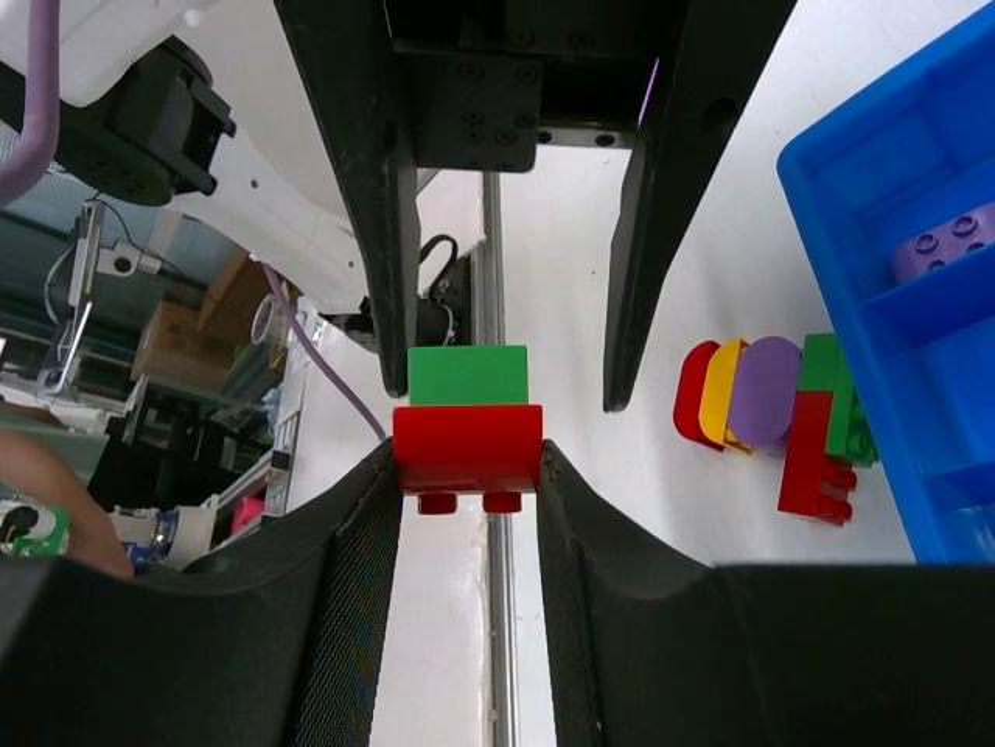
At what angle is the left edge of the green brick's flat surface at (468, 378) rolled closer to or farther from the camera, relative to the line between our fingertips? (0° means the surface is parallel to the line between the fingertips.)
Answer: 4 degrees closer
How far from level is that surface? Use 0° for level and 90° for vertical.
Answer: 56 degrees
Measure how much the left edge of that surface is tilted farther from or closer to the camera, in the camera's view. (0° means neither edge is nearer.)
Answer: 1 degree closer
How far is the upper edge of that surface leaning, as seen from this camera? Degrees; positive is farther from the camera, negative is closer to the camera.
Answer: 12
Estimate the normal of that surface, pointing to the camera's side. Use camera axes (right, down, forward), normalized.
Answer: x=0.06, y=-0.22, z=-0.97
